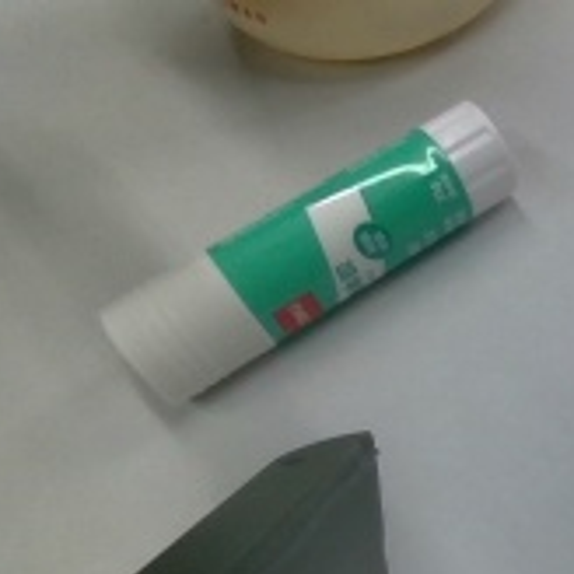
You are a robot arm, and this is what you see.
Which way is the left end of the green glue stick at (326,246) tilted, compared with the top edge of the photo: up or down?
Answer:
Down.
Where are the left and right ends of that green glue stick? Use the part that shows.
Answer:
(132,363) and (502,140)
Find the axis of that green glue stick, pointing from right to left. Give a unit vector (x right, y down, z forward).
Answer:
x=-0.83, y=0.56, z=-0.01
